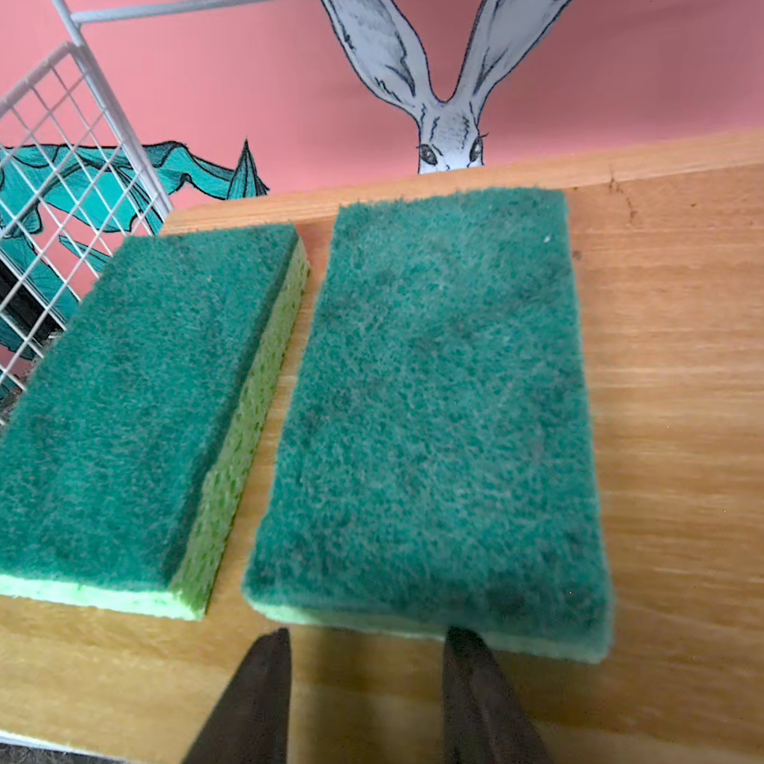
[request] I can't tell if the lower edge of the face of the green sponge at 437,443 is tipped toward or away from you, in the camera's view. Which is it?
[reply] toward
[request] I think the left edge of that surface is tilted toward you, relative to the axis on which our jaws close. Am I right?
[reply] no
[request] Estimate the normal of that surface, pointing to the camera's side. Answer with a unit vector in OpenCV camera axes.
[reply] x=-0.20, y=-0.59, z=-0.79
